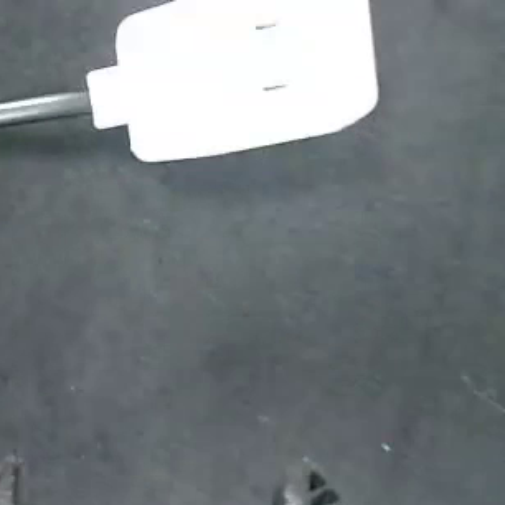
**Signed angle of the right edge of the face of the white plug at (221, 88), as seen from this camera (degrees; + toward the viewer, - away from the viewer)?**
6

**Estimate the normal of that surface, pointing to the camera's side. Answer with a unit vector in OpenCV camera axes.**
(-0.05, 0.11, -0.99)

